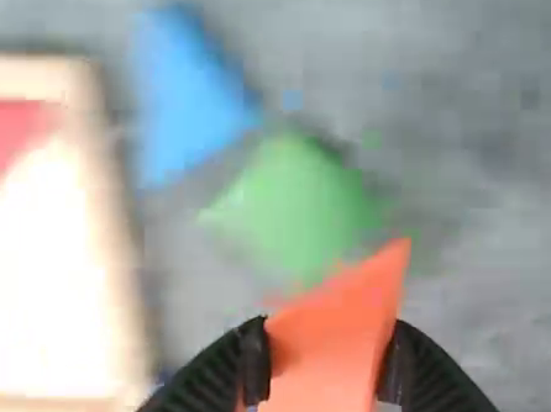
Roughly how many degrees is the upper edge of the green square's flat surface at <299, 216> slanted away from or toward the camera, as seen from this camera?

24° toward

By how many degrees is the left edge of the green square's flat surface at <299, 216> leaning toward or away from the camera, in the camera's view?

16° away

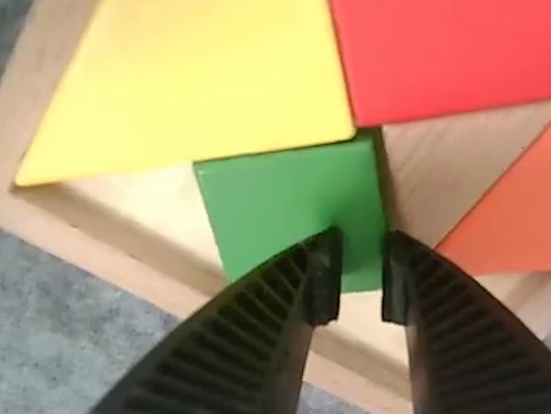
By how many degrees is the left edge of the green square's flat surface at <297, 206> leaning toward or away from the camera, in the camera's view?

13° away

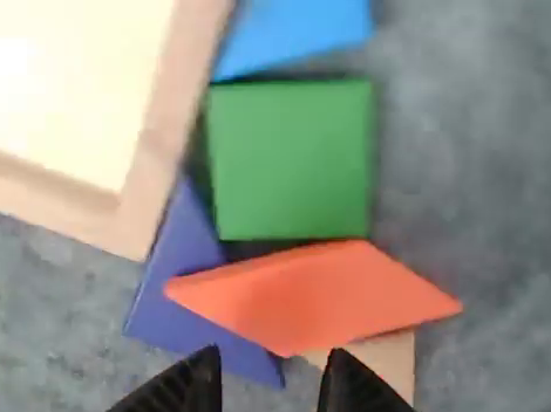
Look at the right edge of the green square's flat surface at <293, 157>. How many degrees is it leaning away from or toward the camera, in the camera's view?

0°

